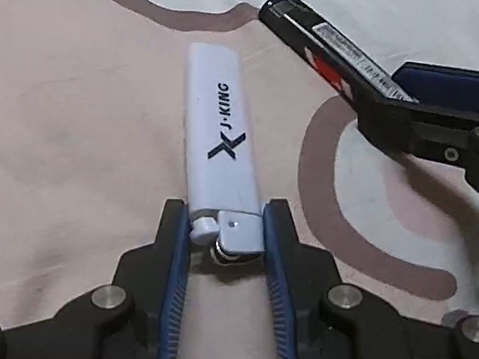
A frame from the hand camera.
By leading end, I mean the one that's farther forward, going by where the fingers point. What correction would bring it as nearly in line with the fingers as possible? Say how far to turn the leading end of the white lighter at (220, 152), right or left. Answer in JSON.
{"turn": "right", "degrees": 5}
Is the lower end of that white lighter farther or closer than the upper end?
closer
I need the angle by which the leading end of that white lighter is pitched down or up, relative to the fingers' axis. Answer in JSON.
{"direction": "up", "degrees": 33}
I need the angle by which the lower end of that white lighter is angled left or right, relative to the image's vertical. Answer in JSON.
{"direction": "right", "degrees": 5}
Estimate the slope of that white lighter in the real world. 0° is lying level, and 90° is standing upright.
2 degrees
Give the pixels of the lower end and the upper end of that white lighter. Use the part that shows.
(230, 263) and (211, 41)
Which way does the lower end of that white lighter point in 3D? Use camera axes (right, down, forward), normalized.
x=0.09, y=0.85, z=-0.52
